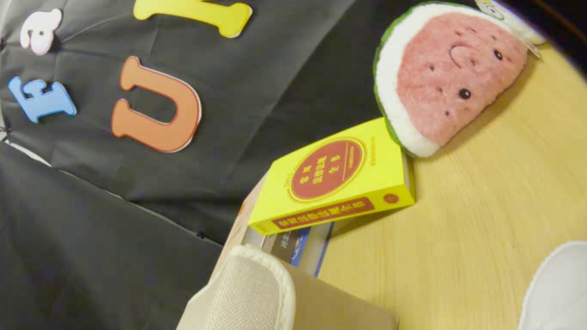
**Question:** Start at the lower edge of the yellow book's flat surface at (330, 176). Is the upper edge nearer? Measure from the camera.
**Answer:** nope

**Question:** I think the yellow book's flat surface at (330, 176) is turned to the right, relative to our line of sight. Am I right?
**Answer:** nope

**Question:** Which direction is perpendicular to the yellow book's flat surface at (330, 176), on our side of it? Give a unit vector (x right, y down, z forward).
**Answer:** (-0.63, -0.64, -0.44)

